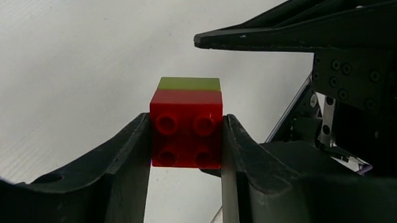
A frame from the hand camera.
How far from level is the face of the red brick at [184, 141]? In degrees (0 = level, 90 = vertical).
43°
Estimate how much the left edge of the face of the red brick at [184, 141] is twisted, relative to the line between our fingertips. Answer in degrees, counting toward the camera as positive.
0
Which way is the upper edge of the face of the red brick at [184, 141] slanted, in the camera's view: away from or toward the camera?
Toward the camera
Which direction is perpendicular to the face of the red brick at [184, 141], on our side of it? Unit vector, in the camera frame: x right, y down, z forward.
x=0.01, y=0.33, z=-0.94
